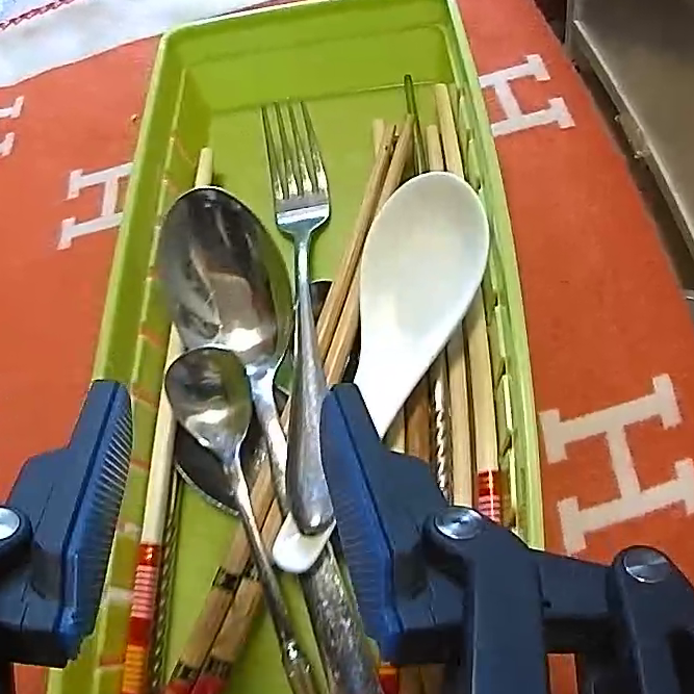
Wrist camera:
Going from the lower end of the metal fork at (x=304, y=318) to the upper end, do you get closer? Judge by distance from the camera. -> No.
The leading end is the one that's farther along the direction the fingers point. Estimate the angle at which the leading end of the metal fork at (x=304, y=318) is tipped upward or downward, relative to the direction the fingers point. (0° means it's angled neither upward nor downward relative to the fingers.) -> Upward by 35°.
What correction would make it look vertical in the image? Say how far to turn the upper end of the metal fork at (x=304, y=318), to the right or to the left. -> Turn it to the right by 2°.
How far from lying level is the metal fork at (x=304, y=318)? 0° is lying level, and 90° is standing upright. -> 7°.
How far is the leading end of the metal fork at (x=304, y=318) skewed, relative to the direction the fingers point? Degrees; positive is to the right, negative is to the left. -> 3
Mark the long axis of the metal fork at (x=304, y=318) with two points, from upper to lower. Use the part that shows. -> (x=294, y=102) and (x=308, y=534)
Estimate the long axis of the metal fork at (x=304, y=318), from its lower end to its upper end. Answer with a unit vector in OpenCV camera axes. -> [-0.07, -0.85, 0.52]
